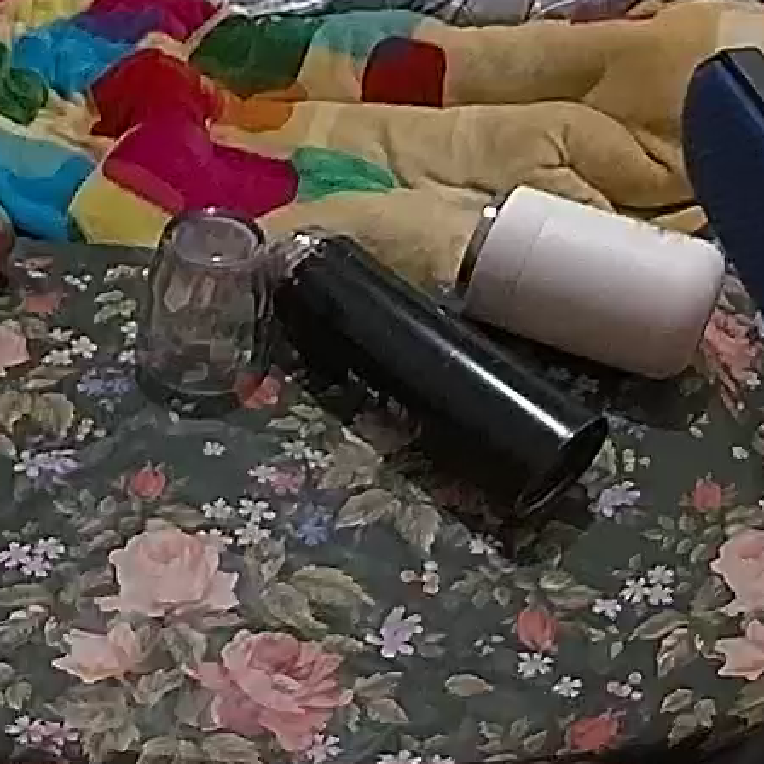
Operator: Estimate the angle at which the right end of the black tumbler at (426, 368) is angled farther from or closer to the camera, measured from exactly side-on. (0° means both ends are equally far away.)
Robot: Closer to the camera by 28°
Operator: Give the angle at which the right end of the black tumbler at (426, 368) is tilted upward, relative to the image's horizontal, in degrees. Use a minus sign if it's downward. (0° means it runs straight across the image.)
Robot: -37
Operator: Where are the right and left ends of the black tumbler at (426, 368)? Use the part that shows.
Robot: (577, 478) and (278, 251)
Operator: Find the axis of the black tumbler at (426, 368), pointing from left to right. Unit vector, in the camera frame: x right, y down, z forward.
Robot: [0.66, 0.58, -0.47]
